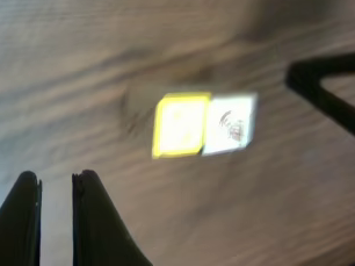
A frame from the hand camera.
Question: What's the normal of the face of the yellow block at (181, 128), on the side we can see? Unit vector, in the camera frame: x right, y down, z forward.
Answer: x=0.57, y=0.31, z=-0.76

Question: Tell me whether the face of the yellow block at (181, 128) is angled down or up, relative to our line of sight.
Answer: Down

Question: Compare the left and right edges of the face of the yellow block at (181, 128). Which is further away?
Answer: Right

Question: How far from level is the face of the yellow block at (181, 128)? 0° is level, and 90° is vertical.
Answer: 2 degrees

